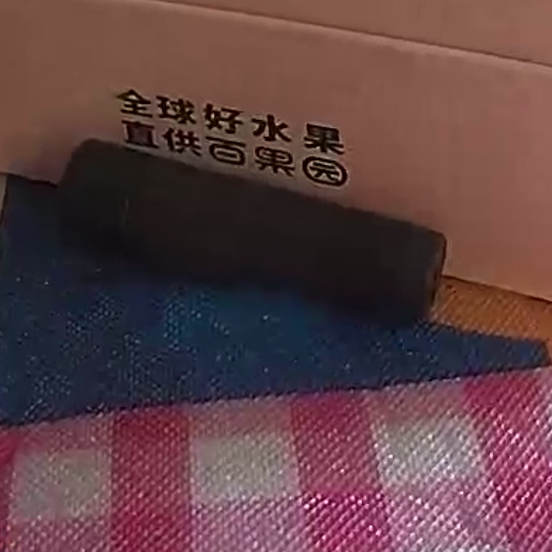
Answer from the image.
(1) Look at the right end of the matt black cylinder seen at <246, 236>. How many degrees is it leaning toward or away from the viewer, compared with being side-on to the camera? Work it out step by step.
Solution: Ends: right <441, 290>; left <52, 184>
Axis, left to right (right, down, forward): x=0.91, y=0.26, z=-0.32
Result: toward by 21°
